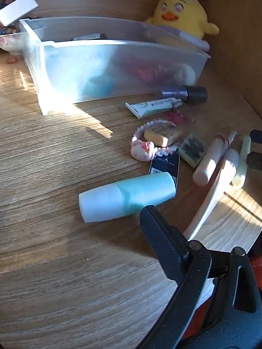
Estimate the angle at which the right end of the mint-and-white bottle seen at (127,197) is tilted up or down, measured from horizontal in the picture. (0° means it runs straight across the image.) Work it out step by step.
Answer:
Ends: right (174,181); left (80,210)
Result: 18° up
